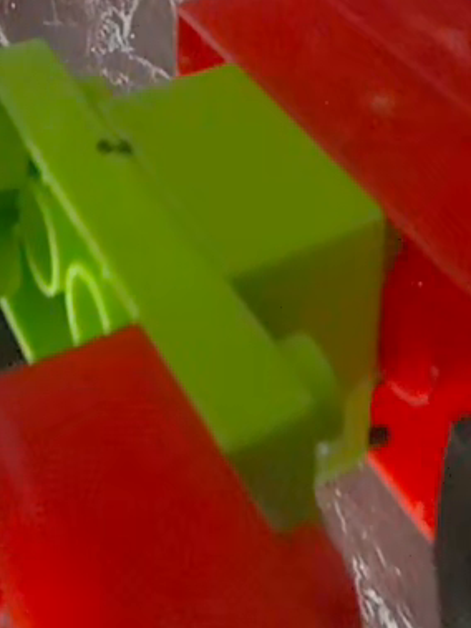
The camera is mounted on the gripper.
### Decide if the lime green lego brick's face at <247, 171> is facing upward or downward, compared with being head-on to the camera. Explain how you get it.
Normal (right, down, forward): (0.03, -0.72, -0.69)
Result: upward

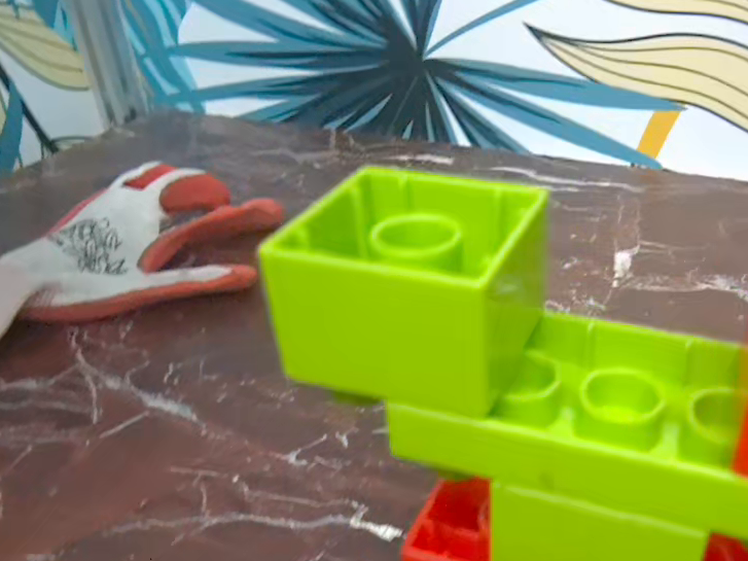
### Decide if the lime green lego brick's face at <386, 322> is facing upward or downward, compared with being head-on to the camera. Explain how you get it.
Normal (right, down, forward): (-0.40, 0.42, -0.81)
Result: downward

